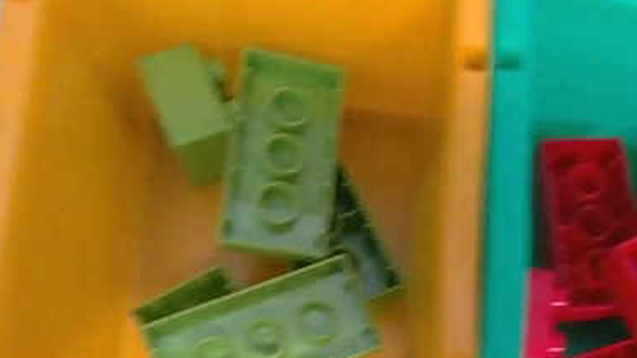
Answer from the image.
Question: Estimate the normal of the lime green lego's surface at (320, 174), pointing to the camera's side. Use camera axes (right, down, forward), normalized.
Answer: (0.02, -0.37, -0.93)

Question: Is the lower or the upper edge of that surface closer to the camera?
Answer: lower

